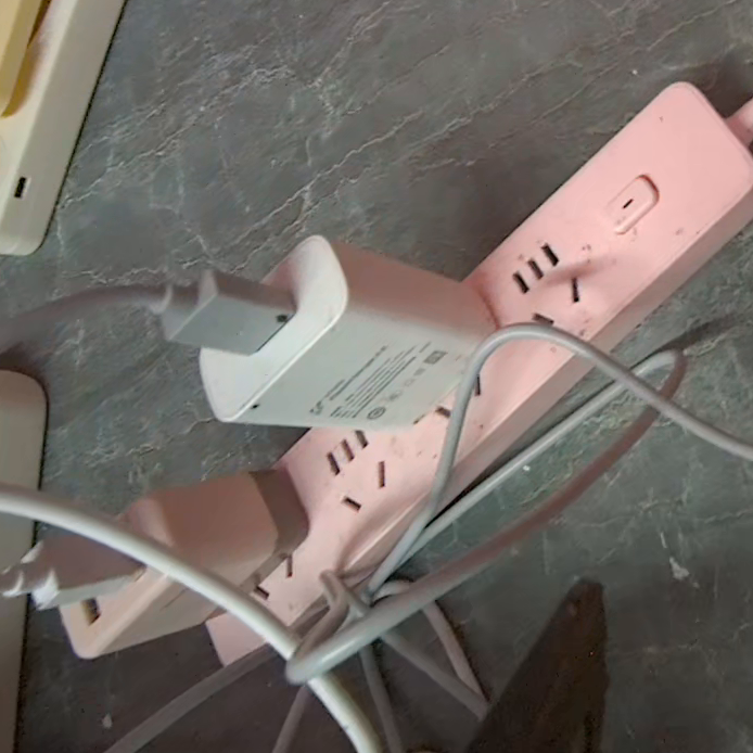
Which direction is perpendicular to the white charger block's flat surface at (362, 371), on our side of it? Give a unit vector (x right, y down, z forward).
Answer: [0.34, 0.79, -0.51]
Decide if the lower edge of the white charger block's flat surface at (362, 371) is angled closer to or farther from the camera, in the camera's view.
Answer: Farther.
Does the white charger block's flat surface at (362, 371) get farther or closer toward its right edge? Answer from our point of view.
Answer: Farther.
